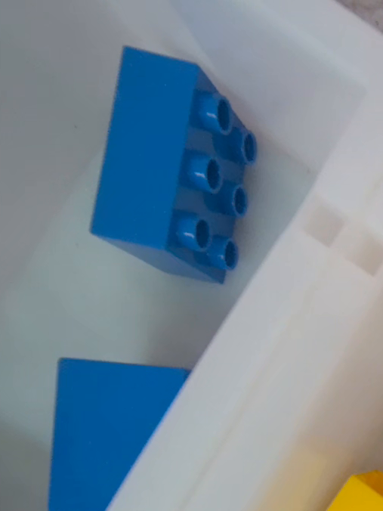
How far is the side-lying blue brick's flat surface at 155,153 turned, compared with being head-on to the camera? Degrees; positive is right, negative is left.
-30

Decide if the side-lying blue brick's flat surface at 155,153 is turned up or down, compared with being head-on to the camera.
up

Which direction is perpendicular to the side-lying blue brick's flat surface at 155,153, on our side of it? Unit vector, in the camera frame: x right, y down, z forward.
x=-0.45, y=-0.28, z=-0.85

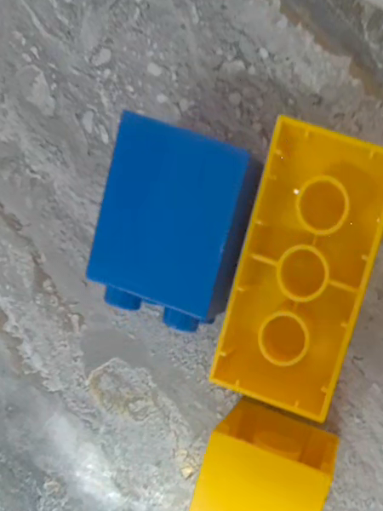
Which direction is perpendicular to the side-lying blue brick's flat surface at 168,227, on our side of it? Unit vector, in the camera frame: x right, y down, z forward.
x=-0.29, y=0.02, z=-0.96

